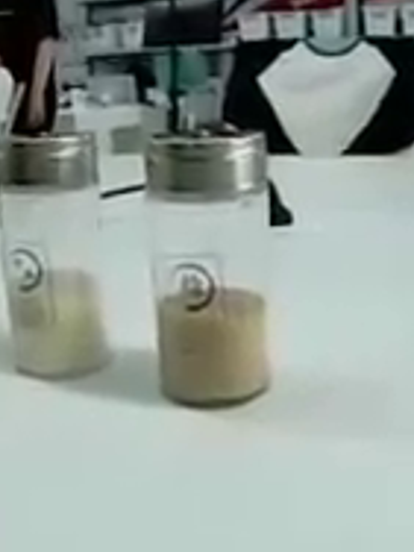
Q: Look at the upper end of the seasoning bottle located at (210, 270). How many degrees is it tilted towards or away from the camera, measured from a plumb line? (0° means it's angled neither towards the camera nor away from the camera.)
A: 0 degrees
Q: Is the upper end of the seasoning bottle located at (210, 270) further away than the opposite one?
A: no
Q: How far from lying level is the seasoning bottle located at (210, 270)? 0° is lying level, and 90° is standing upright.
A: 90 degrees
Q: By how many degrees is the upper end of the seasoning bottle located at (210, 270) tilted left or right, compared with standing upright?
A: 0 degrees
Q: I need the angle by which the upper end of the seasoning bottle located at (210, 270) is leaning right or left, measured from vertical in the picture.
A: left by 3 degrees
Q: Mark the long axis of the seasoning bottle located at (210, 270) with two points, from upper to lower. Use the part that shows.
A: (203, 134) and (217, 405)
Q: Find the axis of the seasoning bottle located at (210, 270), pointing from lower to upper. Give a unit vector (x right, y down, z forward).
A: (-0.05, -0.95, -0.30)
